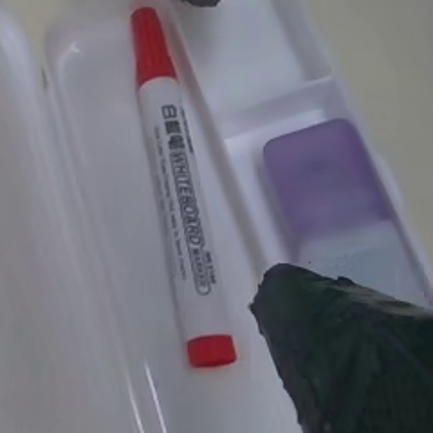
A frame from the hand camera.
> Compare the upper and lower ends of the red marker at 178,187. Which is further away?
the upper end
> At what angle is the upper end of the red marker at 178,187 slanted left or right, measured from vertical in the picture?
12° left
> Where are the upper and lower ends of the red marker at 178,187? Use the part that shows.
140,9 and 215,366
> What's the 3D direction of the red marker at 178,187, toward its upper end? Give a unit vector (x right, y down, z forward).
x=-0.20, y=-0.92, z=0.34
